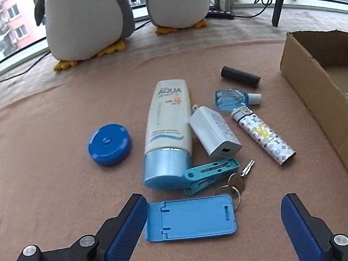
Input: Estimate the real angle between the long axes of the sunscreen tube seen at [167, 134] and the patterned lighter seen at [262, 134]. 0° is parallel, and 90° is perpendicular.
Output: 30°
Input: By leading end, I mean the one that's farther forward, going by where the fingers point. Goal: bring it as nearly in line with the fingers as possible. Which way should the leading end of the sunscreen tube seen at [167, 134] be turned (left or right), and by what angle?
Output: turn it 6° right
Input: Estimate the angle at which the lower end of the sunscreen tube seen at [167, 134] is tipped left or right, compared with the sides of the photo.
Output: 3° left
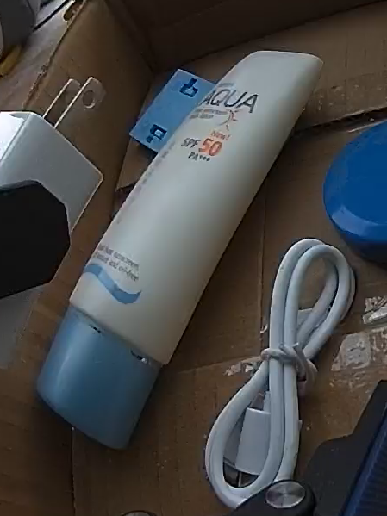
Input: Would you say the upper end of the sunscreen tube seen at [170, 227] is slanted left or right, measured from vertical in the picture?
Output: right
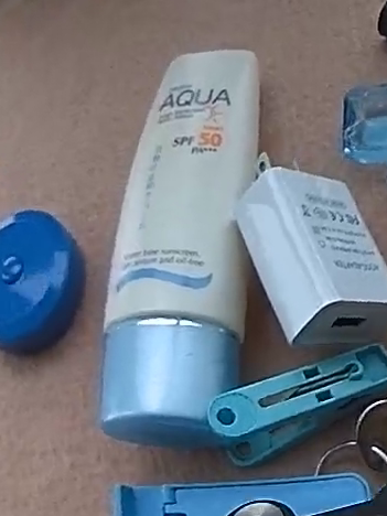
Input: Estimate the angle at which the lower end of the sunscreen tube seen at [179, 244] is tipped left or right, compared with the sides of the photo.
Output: 8° left
